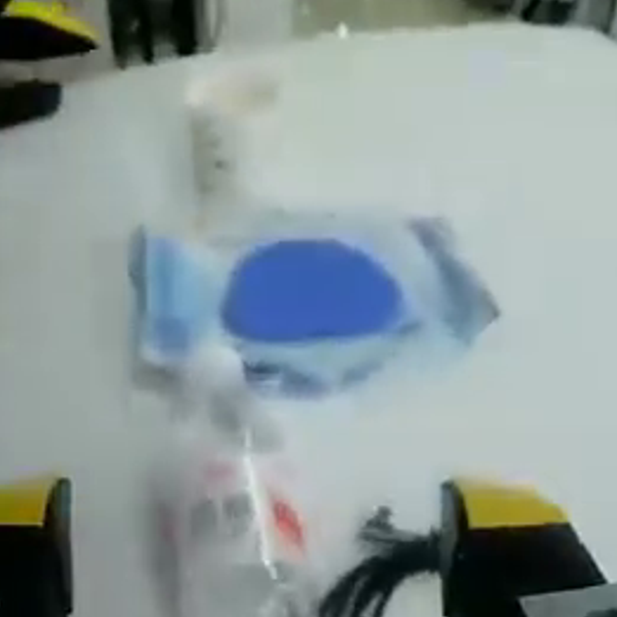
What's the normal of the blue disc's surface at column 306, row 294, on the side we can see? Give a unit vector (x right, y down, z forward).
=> [0.08, -0.56, -0.82]
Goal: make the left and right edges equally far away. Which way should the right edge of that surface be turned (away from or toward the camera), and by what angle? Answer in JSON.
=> {"turn": "toward", "degrees": 5}
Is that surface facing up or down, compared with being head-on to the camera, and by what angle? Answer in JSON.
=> {"direction": "up", "degrees": 36}
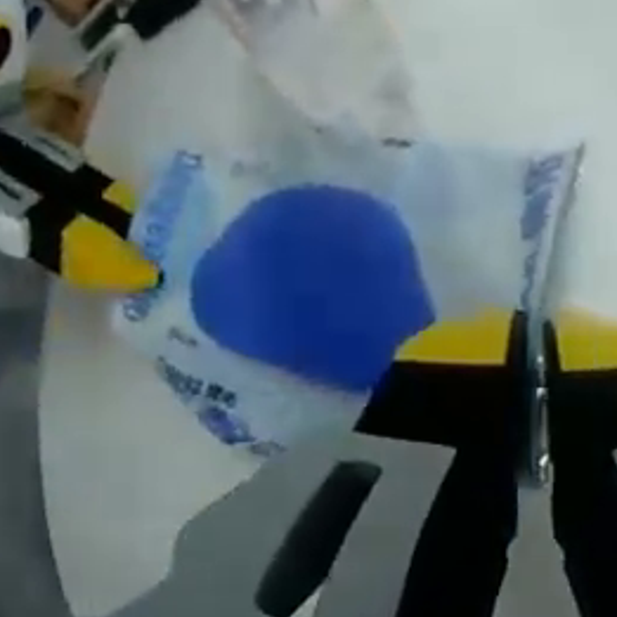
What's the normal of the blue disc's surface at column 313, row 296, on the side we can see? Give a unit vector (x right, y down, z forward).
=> [-0.60, -0.24, -0.76]
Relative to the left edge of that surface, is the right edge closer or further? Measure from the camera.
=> Closer
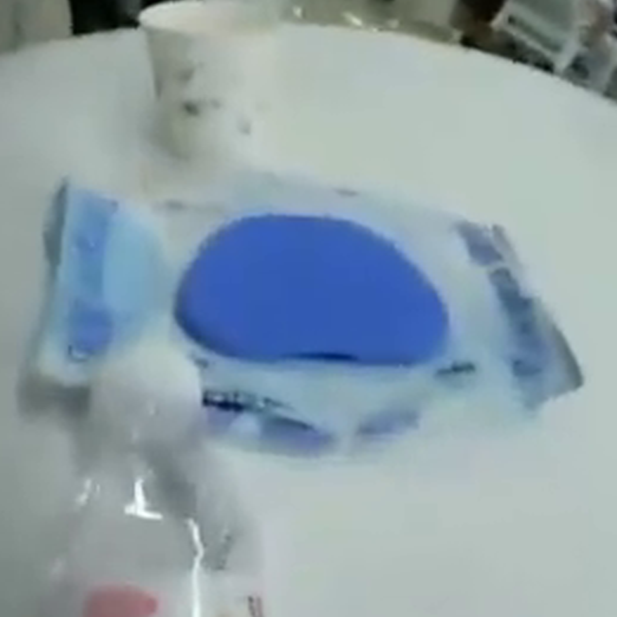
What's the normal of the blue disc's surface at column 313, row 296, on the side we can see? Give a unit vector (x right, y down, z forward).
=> [0.19, -0.62, -0.76]
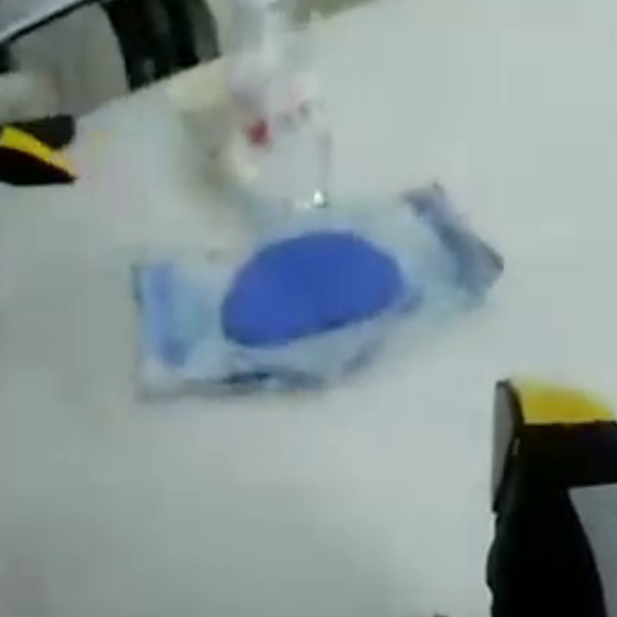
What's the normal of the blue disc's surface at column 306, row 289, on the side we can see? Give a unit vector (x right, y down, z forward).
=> [-0.13, -0.55, -0.82]
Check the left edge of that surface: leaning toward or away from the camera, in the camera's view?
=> Away
